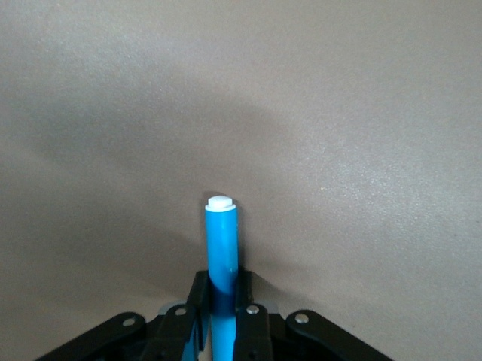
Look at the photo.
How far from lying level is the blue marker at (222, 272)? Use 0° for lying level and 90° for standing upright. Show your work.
Ends: upper (222, 195); lower (223, 360)
Axis, lower to upper (right, down, forward): x=0.00, y=-0.99, z=-0.15
Up: x=-0.06, y=0.11, z=-0.99
Result: 2°

